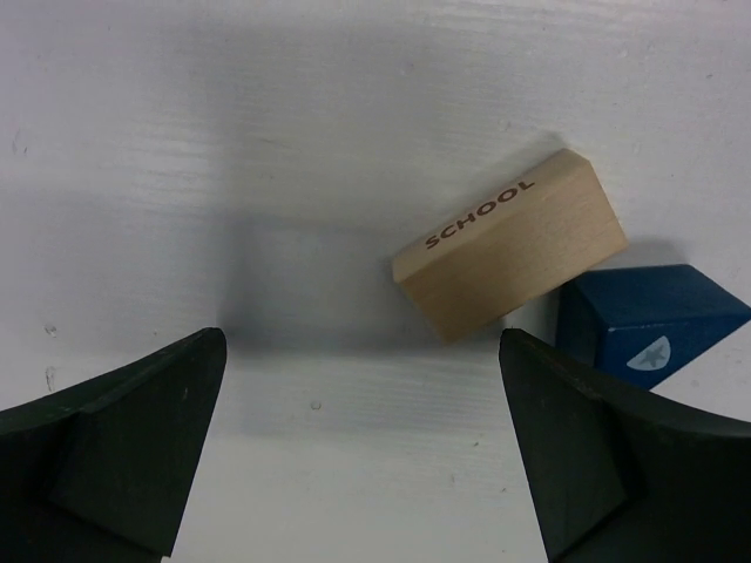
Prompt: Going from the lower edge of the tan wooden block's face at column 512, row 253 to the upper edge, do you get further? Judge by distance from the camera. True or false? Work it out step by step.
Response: Normal (right, down, forward): [-0.01, 0.44, -0.90]
Result: False

